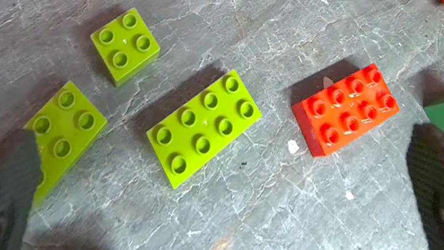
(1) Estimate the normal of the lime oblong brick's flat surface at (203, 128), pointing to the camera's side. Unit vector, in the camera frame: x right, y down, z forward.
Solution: x=0.21, y=-0.11, z=-0.97
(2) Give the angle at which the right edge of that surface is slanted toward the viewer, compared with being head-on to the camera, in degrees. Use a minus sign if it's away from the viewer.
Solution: -10
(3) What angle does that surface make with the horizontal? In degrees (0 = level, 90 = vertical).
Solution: 1 degree
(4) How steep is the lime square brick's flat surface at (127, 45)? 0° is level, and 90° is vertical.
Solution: 0 degrees
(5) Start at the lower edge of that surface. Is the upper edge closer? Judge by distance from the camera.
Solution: no
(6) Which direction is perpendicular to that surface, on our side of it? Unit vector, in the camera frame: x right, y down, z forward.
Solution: x=0.22, y=-0.10, z=-0.97
